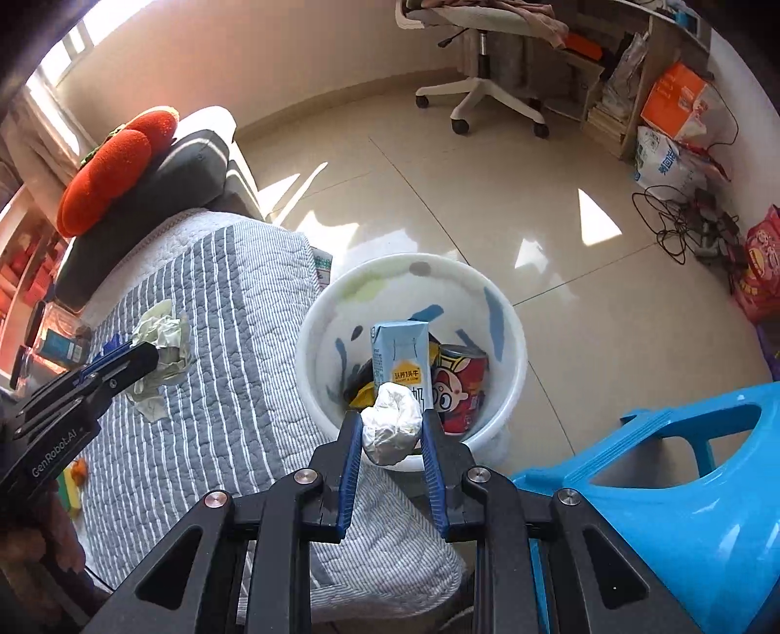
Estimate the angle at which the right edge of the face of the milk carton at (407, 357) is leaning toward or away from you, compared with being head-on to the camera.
away by 20°
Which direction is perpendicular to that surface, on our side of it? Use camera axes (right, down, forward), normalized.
(0.29, -0.11, -0.95)
